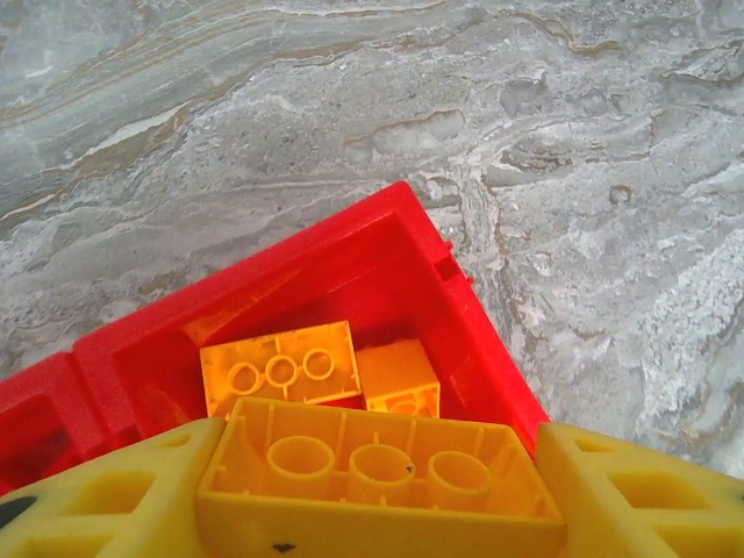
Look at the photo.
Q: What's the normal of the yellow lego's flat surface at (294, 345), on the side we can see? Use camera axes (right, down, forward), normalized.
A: [0.10, -0.15, -0.98]
